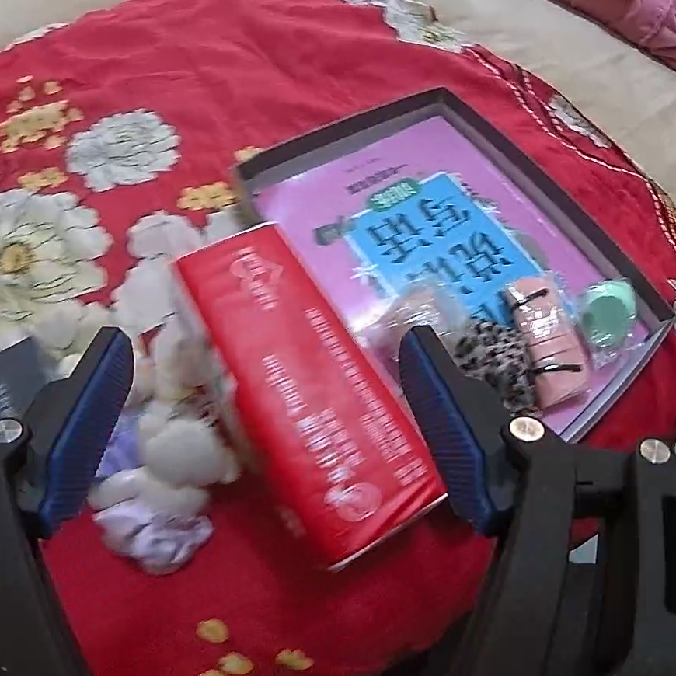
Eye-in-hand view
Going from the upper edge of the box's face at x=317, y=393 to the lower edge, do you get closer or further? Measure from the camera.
Closer.
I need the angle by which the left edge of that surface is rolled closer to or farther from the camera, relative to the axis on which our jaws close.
0°.
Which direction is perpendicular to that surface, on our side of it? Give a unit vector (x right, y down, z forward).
(0.14, -0.42, -0.90)
